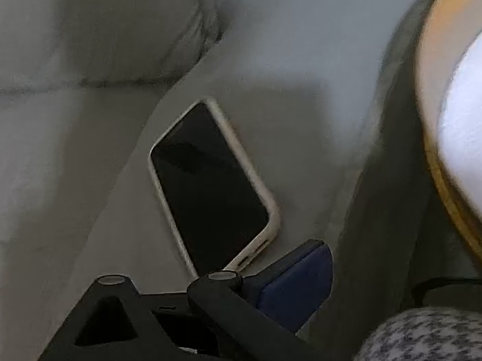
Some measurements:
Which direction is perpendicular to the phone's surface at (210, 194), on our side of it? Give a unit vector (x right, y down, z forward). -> [-0.58, -0.43, -0.69]
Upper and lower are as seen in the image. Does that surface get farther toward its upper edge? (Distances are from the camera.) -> Yes.
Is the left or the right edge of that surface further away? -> The left edge.
